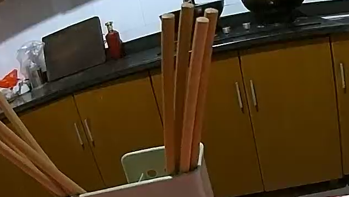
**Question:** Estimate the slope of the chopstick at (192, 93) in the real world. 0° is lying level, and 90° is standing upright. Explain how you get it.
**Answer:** Ends: lower (183, 170); upper (204, 16)
Axis, upper to lower (right, down, forward): [-0.06, 0.80, 0.60]
Up: [-0.25, -0.95, -0.20]
Result: 60 degrees

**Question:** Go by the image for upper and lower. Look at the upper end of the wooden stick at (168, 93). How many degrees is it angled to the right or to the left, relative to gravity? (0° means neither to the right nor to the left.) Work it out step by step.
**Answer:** Ends: upper (170, 13); lower (171, 174)
Axis, lower to upper (right, down, forward): [-0.01, -0.82, -0.57]
Up: [-0.25, -0.95, -0.20]
Result: 12 degrees right

